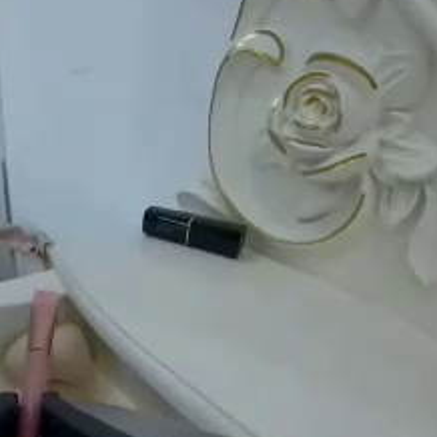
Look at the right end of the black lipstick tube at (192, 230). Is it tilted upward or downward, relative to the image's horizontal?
Down.
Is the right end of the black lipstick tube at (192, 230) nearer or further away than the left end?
Nearer.
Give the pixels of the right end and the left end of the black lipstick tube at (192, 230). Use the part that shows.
(243, 244) and (142, 218)
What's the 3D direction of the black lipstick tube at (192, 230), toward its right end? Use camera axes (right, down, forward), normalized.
x=0.96, y=0.23, z=-0.18
